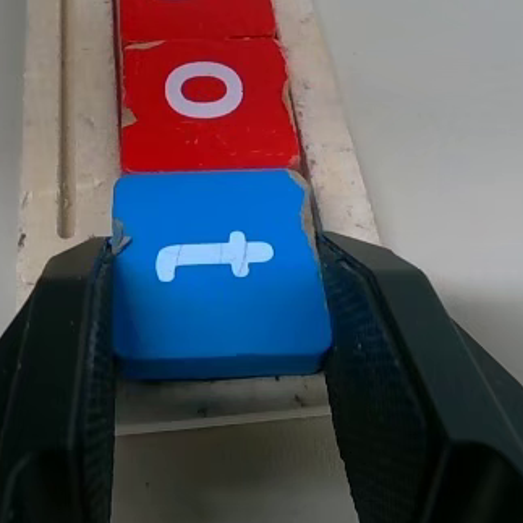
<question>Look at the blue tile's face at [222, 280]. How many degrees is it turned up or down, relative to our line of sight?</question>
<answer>Up by 27°.</answer>
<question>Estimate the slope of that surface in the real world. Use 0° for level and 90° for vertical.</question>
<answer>4°.</answer>
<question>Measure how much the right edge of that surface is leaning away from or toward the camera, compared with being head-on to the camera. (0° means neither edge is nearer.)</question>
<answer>Away from the camera by 1°.</answer>
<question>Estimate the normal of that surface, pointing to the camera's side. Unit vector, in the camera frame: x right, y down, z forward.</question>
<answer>x=0.06, y=-0.48, z=-0.87</answer>
